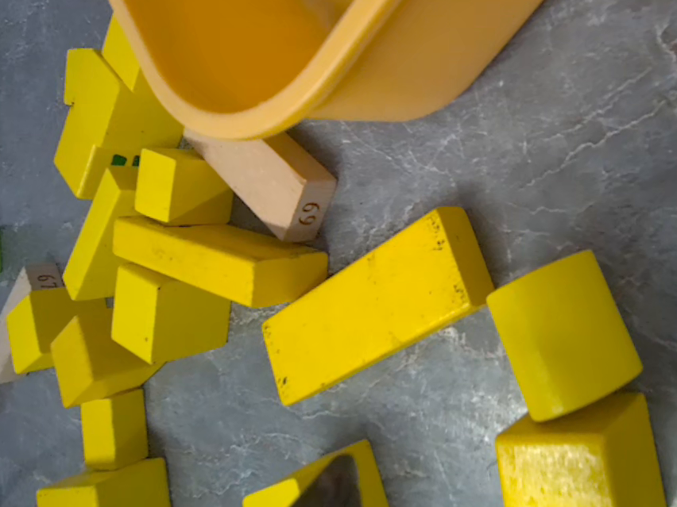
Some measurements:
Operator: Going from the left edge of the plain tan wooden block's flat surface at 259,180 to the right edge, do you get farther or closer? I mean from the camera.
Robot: closer
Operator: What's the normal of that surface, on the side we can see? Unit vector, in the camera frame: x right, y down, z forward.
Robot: (-0.74, 0.08, -0.67)
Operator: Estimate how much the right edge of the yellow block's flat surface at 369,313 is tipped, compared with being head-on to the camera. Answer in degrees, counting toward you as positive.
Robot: 45
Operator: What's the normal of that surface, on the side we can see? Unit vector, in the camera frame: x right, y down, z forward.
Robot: (-0.73, 0.09, -0.68)
